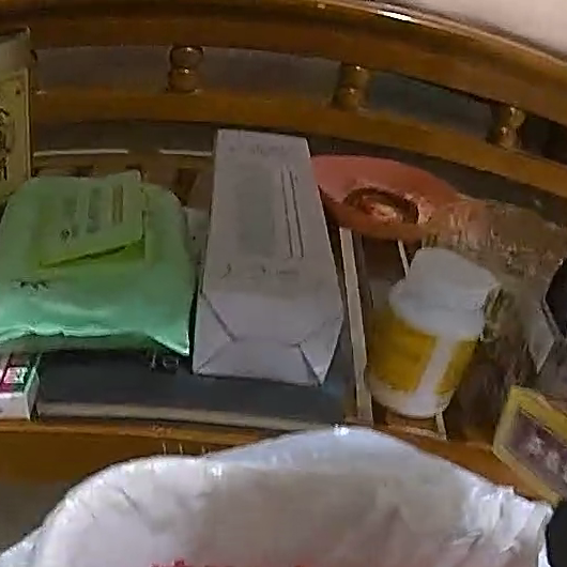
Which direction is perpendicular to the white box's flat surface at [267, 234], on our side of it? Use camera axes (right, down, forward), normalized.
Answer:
x=0.17, y=-0.83, z=-0.52
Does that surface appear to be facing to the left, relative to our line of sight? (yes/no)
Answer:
no
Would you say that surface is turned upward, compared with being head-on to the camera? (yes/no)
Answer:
yes
